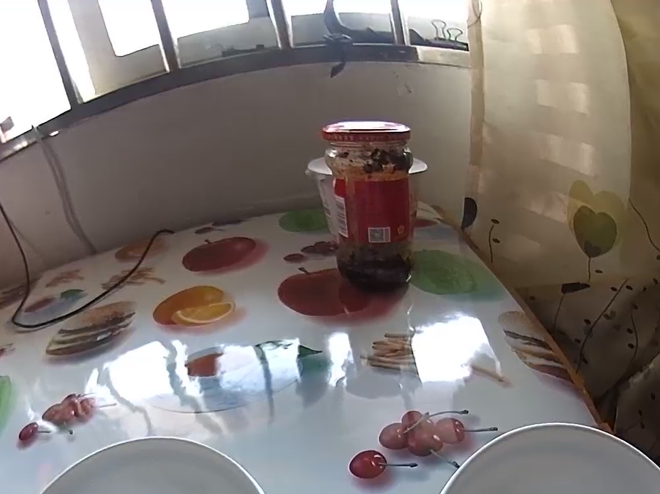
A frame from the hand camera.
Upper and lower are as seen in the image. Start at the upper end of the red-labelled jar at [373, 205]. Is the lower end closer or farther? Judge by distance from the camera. Farther.
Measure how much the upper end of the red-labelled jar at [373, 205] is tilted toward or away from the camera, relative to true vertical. Away from the camera by 2 degrees.
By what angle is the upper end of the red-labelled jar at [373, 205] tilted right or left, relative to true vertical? Right by 2 degrees.
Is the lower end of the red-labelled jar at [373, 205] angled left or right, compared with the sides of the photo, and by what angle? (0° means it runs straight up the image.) Right by 2 degrees.
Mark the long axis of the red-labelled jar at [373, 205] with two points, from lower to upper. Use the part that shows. [374, 290] and [369, 120]
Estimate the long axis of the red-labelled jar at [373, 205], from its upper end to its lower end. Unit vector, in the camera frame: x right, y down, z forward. [0.05, 0.92, 0.38]
